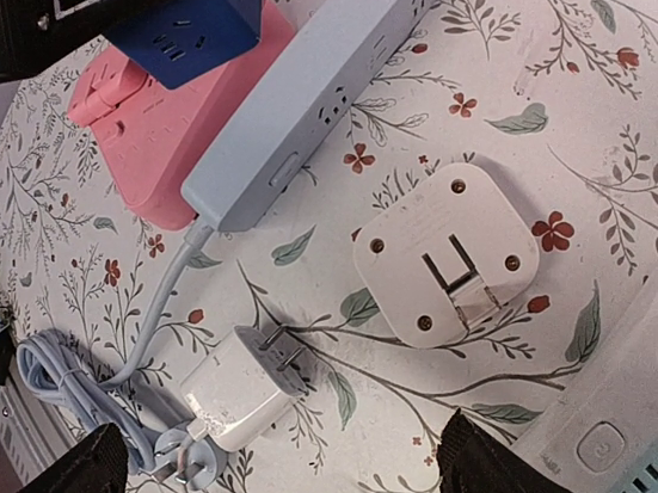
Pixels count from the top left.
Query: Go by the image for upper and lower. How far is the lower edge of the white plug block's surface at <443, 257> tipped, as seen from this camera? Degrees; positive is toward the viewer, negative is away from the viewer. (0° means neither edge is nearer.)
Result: 7
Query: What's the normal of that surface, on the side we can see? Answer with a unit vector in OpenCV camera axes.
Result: x=-0.38, y=-0.14, z=-0.91
